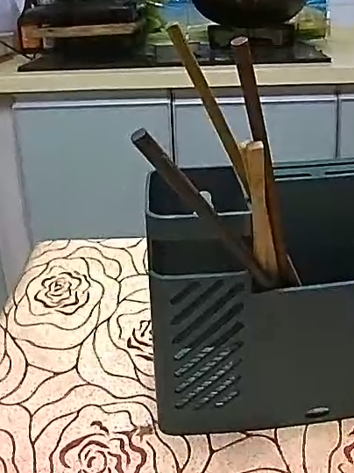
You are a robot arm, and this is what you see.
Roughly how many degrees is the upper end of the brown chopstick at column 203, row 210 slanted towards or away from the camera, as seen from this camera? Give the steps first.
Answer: Ends: upper column 134, row 132; lower column 273, row 288
Axis, lower to upper (right, down, forward): x=-0.54, y=-0.55, z=-0.64
Result: 42 degrees towards
